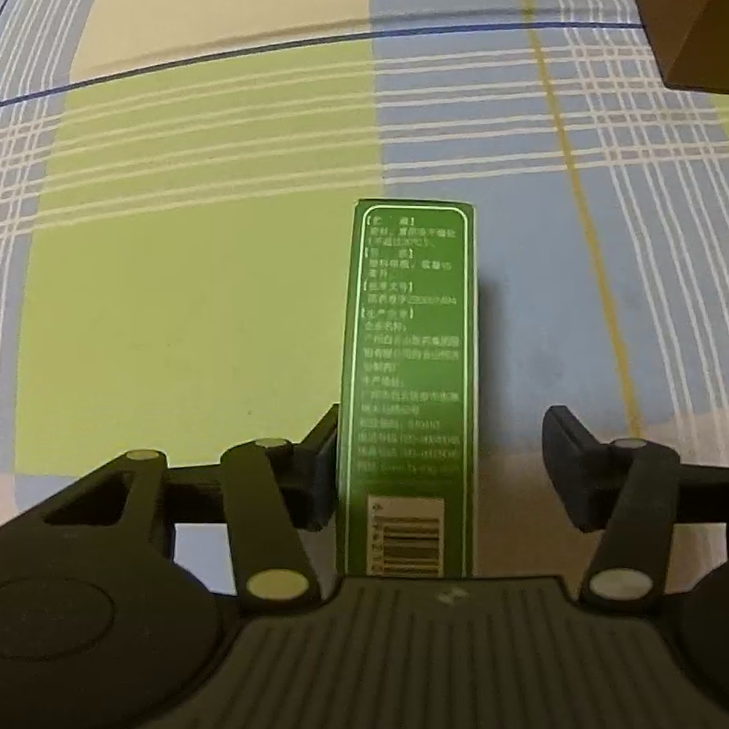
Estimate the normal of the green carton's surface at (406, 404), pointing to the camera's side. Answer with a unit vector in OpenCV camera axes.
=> x=-0.12, y=-0.18, z=-0.98
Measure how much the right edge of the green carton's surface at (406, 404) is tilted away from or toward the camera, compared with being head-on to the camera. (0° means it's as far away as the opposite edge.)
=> 3° toward
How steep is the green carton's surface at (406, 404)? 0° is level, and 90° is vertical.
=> 3°
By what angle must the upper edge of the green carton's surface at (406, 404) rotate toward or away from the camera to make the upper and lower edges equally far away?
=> turn it 7° toward the camera
